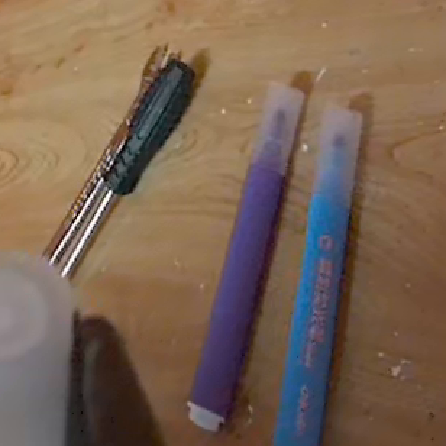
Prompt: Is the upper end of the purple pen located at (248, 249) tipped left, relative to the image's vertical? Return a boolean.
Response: False

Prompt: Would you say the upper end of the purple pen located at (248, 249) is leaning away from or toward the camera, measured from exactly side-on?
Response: Away

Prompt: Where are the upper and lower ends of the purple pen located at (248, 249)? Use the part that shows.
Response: (287, 85) and (205, 429)

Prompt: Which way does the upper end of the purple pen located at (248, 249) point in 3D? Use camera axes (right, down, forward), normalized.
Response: x=0.30, y=-0.94, z=0.16

